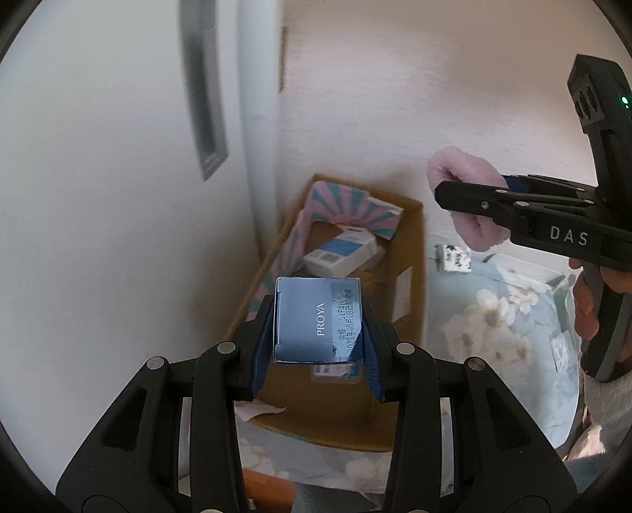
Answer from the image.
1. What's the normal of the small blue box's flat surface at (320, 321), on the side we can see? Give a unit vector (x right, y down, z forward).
[0.11, -0.38, -0.92]
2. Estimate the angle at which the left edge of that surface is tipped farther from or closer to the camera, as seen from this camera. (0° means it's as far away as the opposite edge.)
7° closer to the camera.
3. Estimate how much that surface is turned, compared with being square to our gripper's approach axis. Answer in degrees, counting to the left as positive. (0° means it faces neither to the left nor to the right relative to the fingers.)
-7
